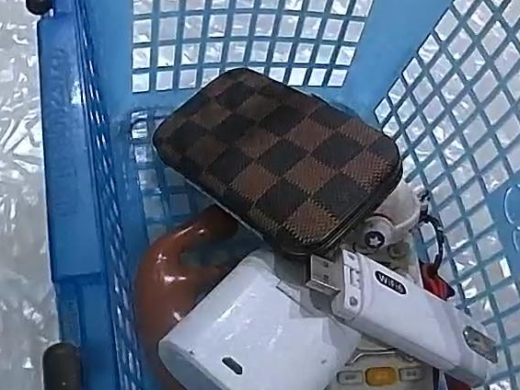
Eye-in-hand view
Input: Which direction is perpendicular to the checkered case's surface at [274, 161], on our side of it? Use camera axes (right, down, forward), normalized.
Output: [-0.27, -0.58, -0.77]
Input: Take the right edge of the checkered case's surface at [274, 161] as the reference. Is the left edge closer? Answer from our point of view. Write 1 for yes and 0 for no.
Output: 0
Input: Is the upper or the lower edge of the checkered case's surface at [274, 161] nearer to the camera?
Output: the lower edge
